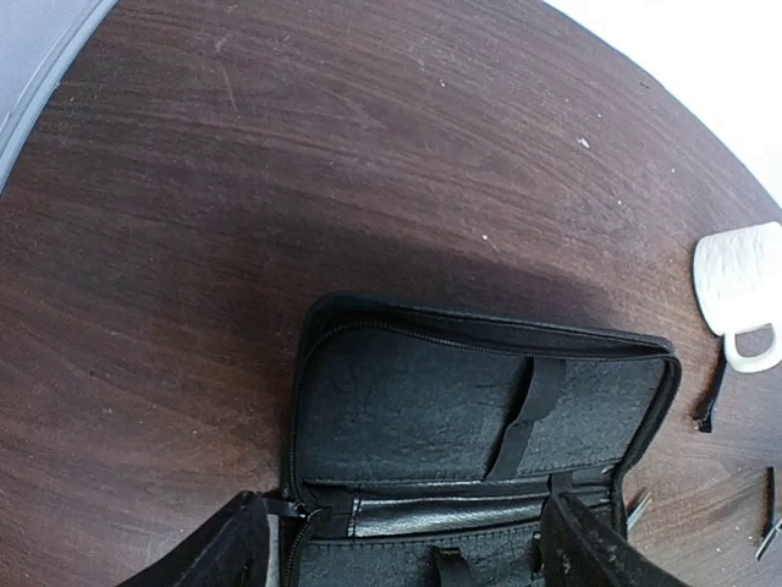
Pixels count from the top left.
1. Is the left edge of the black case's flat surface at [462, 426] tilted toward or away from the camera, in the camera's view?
toward
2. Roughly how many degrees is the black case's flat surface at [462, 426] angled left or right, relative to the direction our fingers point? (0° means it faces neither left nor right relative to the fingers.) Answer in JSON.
{"direction": "right", "degrees": 15}
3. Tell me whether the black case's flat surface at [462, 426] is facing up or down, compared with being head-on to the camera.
down
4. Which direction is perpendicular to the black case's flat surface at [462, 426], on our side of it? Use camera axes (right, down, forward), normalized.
[0.22, 0.35, -0.91]
